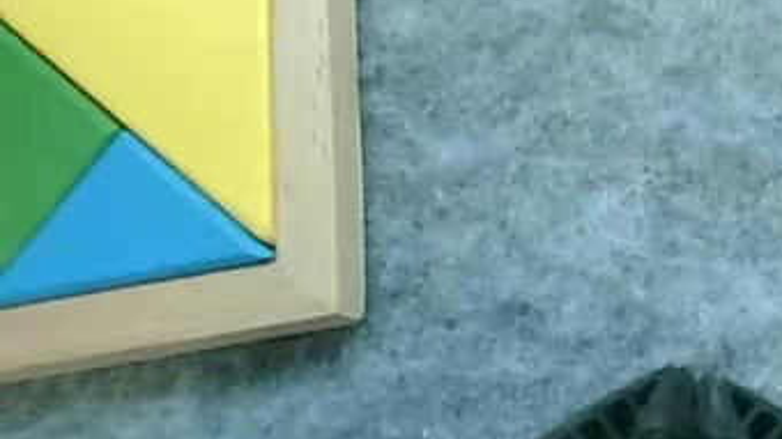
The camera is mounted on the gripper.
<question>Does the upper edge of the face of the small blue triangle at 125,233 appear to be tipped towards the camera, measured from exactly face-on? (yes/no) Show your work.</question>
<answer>Normal (right, down, forward): [-0.46, -0.20, -0.87]
Result: no</answer>
